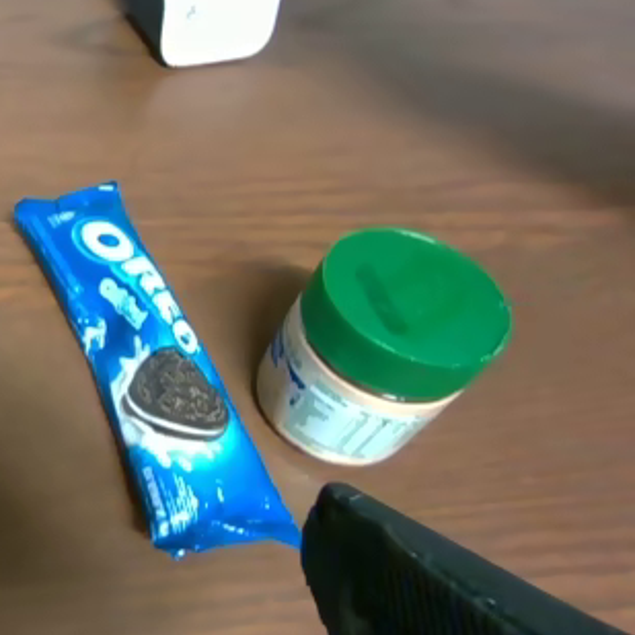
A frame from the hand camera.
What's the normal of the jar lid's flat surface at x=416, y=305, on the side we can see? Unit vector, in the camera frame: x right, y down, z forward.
(0.33, -0.58, -0.74)

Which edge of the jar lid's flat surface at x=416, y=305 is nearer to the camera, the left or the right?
the left edge

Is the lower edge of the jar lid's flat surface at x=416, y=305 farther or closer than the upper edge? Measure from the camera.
closer

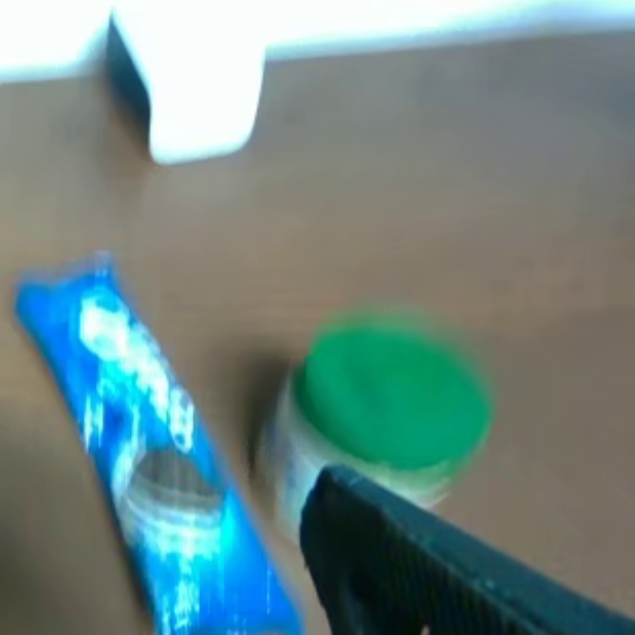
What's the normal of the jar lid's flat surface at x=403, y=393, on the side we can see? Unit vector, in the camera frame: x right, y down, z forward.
(0.28, -0.65, -0.71)

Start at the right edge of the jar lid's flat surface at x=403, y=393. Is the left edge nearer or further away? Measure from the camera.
nearer

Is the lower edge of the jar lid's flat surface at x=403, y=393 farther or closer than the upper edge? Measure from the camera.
closer

